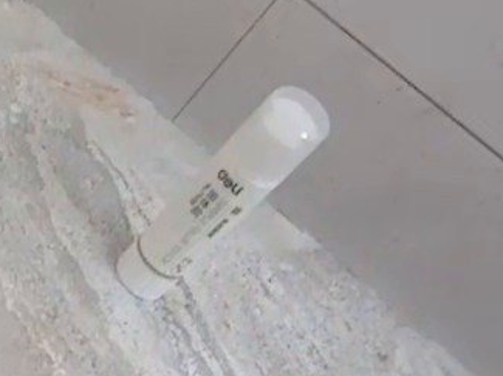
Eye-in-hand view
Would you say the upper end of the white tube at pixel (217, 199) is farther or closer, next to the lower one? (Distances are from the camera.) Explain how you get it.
Ends: upper (316, 99); lower (127, 288)
Axis, lower to upper (right, down, forward): (0.62, -0.62, -0.48)
Result: Closer.
